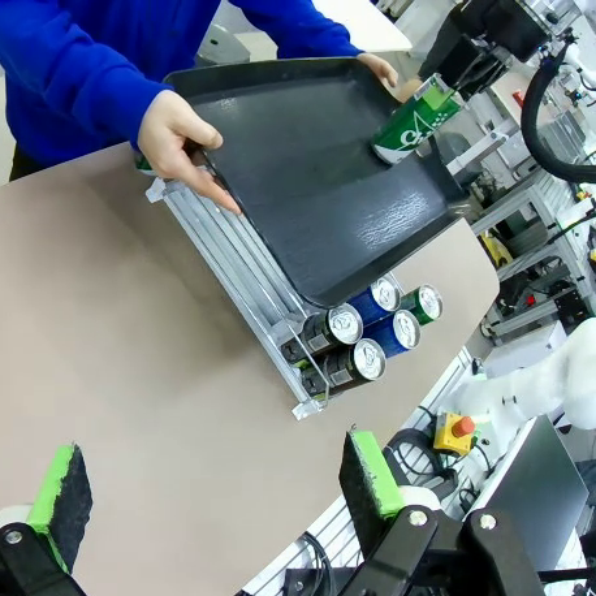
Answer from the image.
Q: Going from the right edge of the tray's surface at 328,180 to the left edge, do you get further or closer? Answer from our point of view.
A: closer
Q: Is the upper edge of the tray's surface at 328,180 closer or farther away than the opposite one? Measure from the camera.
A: farther away
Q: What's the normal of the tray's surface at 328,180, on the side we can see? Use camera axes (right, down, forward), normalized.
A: (0.55, -0.31, -0.77)
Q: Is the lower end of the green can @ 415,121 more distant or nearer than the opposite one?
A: more distant
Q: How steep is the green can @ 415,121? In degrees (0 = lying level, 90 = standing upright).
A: 85°
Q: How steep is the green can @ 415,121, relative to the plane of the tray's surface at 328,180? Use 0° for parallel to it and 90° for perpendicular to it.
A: 84°
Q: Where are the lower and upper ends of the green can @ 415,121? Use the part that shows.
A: 380,157 and 449,85
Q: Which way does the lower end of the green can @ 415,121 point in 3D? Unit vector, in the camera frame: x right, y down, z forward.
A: (-0.47, 0.36, 0.81)
